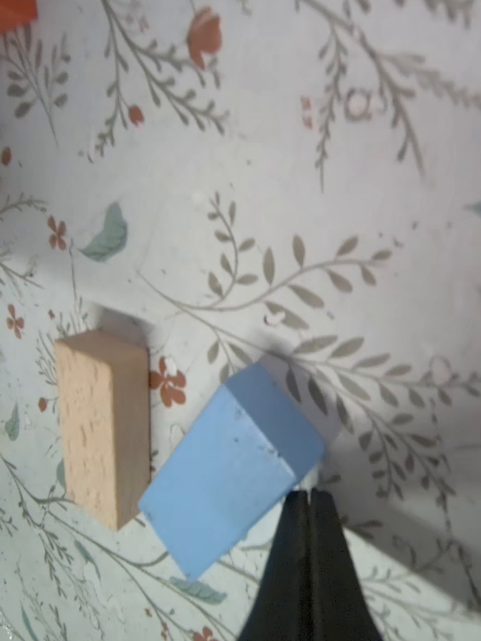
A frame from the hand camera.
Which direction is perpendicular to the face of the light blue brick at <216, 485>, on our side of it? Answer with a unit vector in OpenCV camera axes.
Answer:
(-0.62, 0.22, -0.75)
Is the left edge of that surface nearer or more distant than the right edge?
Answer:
More distant.
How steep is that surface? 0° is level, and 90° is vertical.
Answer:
1°.
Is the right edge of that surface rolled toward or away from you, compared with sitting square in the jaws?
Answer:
Toward.
